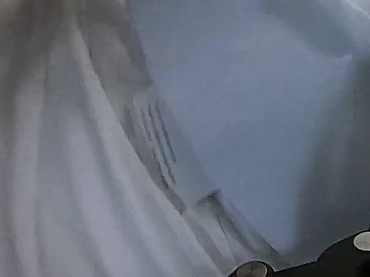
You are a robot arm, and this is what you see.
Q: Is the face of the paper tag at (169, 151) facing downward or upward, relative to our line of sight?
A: up
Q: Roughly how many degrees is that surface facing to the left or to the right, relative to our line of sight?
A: 21 deg left
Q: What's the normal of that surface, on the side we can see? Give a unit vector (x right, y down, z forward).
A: [-0.30, -0.37, -0.88]
